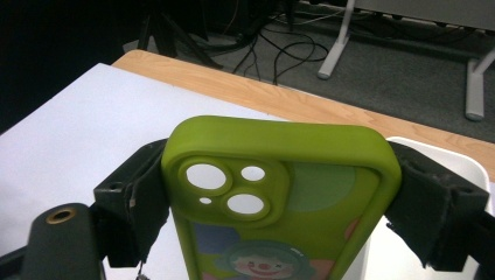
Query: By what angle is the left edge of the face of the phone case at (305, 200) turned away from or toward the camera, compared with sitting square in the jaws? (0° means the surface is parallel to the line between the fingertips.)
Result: Away from the camera by 3°.
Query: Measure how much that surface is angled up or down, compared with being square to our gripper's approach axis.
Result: Down by 18°.
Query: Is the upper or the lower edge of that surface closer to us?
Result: The upper edge.
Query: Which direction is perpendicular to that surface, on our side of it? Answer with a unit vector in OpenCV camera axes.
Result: [-0.04, 0.59, -0.81]
